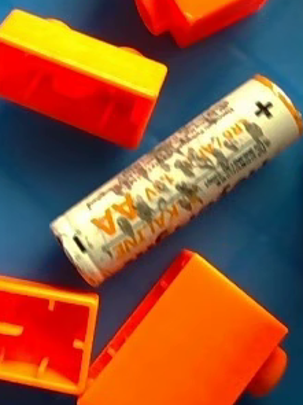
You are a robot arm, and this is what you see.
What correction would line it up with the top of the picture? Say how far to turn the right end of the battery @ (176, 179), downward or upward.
Turn it down by 38 degrees

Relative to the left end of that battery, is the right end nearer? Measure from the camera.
No

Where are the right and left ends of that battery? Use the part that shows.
(285, 93) and (71, 261)

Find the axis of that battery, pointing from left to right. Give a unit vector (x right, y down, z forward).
[0.78, -0.61, 0.11]

